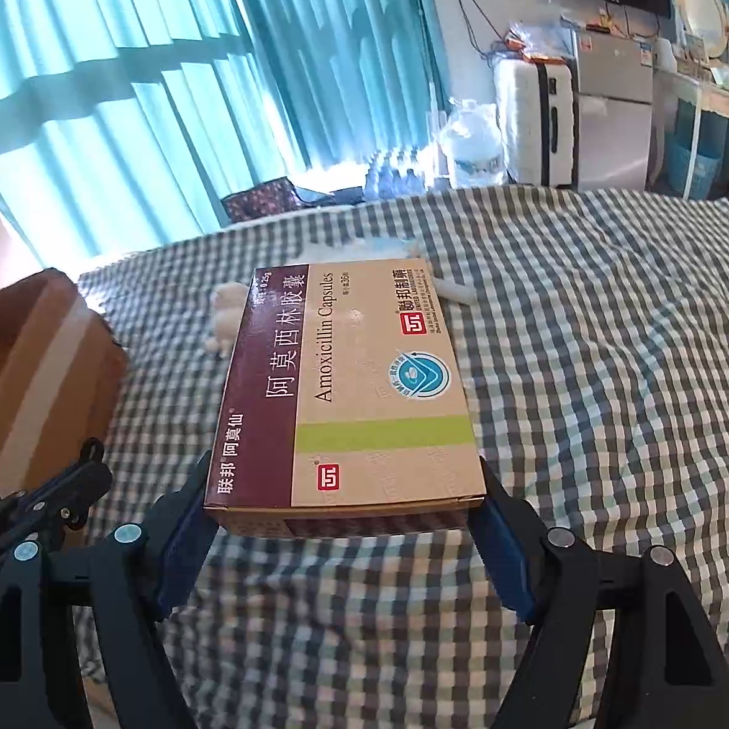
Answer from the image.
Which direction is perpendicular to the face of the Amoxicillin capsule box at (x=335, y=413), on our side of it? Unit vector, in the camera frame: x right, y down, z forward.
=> [-0.01, -0.64, -0.77]
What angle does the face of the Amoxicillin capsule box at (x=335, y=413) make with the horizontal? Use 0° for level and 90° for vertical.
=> 12 degrees.
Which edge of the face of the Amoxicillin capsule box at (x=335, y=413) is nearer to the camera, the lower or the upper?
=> The lower edge.
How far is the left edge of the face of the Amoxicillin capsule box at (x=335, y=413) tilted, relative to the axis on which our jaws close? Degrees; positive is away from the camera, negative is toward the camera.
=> 3
